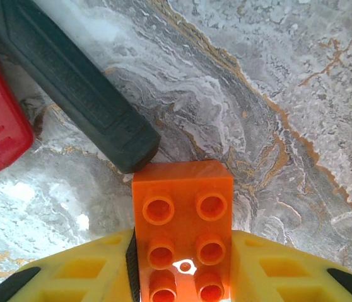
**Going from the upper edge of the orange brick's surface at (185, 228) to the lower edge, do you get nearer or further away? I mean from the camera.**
Further away.

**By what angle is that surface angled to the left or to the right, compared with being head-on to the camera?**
Right by 3 deg.

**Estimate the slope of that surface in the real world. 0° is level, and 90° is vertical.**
5 deg.

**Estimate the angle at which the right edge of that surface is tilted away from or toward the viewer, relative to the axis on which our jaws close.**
Away by 2 deg.

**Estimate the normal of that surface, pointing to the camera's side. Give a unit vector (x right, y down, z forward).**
(0.02, 0.20, -0.98)

